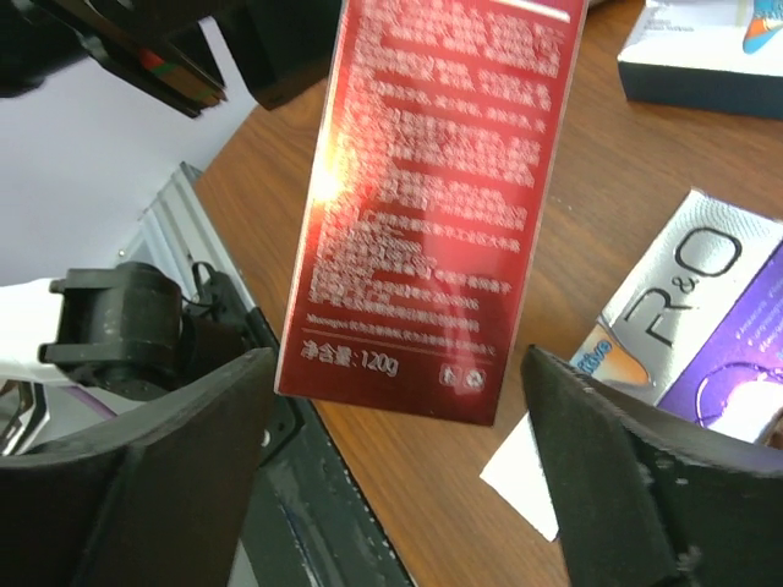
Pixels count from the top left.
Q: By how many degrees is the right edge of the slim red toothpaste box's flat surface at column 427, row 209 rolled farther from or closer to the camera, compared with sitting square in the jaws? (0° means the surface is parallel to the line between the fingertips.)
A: 5° farther
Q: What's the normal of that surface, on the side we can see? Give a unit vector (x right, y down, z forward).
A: x=0.07, y=0.09, z=-0.99
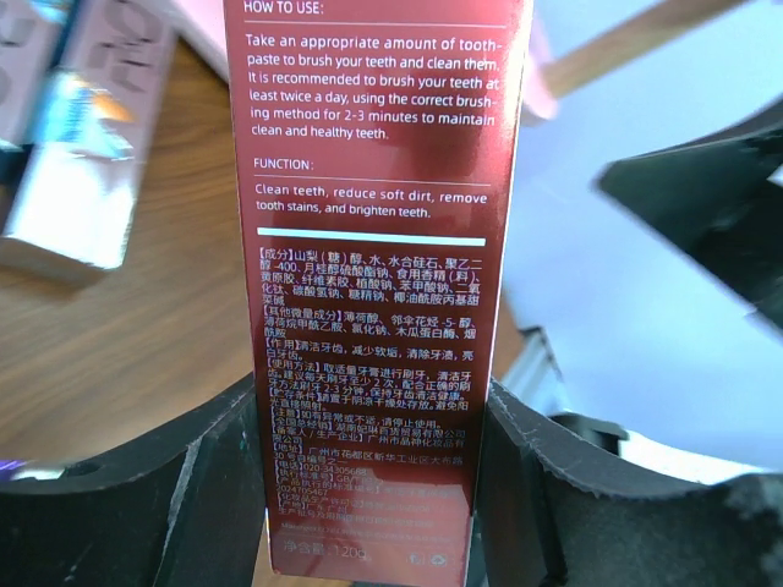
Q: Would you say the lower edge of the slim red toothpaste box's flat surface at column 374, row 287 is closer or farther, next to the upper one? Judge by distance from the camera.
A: farther
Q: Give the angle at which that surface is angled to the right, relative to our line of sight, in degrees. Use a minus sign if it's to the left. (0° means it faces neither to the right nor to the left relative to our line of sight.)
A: -7
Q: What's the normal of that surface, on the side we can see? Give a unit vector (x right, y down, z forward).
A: x=-0.08, y=0.30, z=-0.95
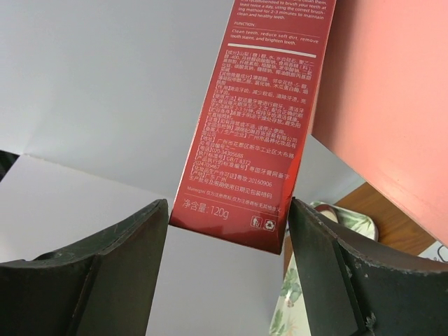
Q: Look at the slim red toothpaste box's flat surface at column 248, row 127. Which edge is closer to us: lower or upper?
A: lower
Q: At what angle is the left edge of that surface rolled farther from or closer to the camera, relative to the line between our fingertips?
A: 9° farther
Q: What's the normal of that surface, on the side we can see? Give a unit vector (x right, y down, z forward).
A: x=-0.18, y=-0.22, z=-0.96
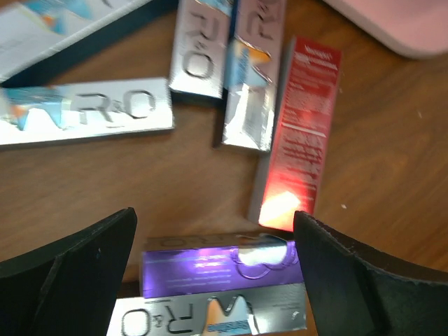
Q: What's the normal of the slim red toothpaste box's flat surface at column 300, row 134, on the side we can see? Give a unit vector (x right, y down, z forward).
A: x=0.20, y=-0.04, z=-0.98
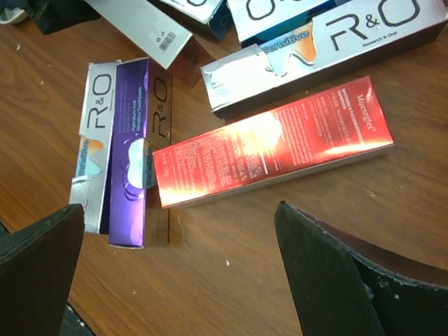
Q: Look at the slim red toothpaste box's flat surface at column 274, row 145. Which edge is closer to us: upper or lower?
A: lower
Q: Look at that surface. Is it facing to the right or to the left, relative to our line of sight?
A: left
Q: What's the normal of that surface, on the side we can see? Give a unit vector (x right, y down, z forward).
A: x=-0.33, y=-0.14, z=-0.94
